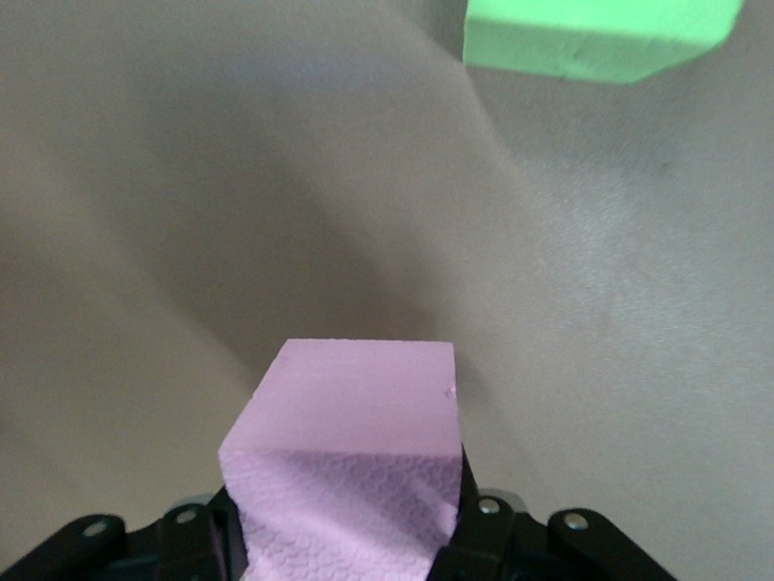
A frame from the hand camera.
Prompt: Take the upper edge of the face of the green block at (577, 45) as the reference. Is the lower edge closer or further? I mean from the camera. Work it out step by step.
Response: Normal (right, down, forward): [-0.13, 0.95, 0.28]
Result: Further.

